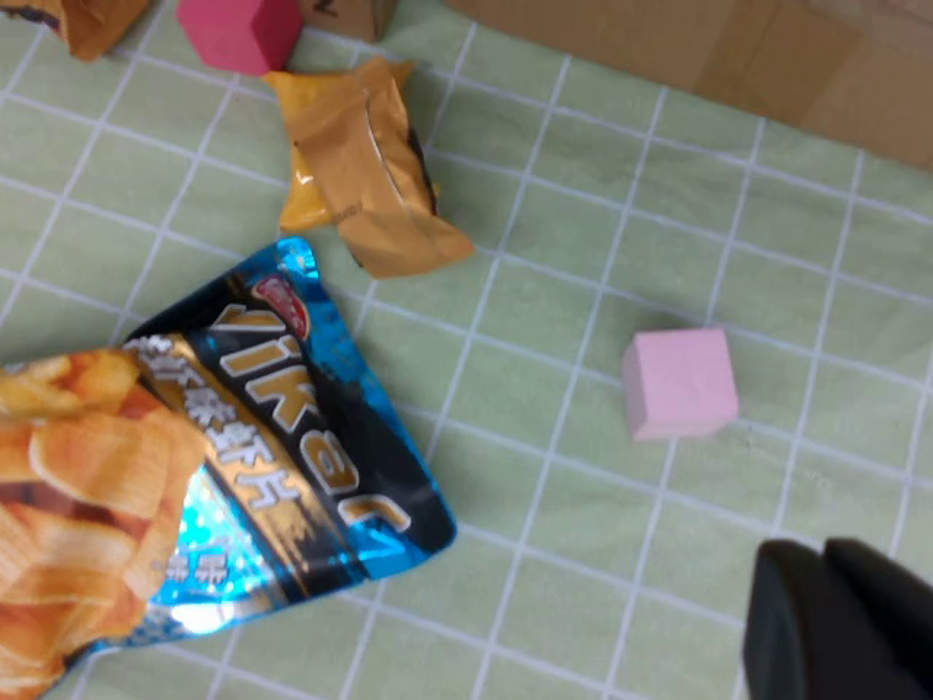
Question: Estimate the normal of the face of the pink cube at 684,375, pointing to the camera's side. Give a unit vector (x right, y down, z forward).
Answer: x=0.04, y=-0.33, z=-0.94

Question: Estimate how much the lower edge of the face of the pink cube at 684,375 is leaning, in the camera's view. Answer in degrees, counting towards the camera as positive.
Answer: 18

